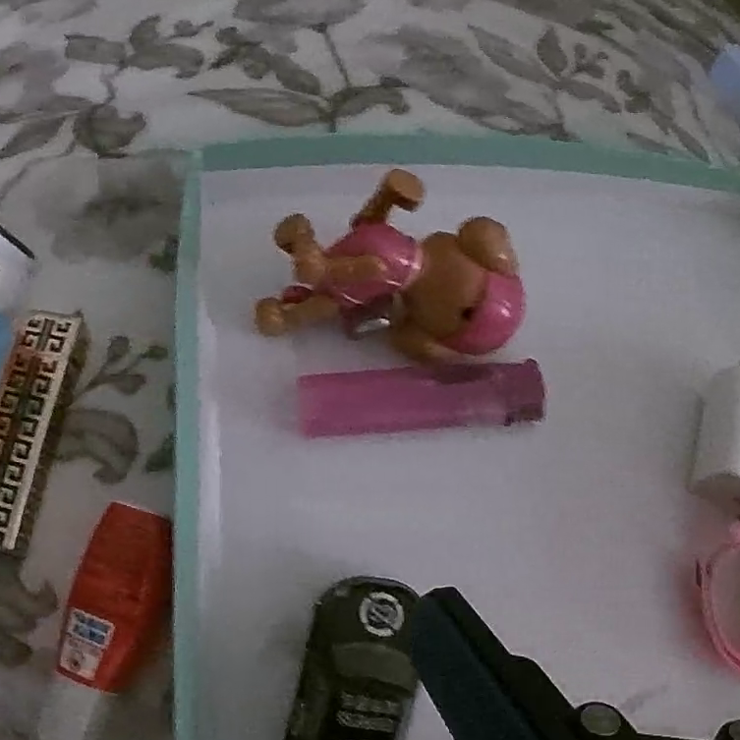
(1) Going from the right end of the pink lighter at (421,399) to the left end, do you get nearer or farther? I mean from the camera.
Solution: Nearer.
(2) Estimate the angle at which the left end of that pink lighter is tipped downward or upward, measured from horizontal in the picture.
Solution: Down by 4 degrees.
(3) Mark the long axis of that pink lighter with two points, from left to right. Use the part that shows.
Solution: (297,408) and (544,390)
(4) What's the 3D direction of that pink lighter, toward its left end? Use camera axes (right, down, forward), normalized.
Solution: [-0.99, 0.07, -0.15]
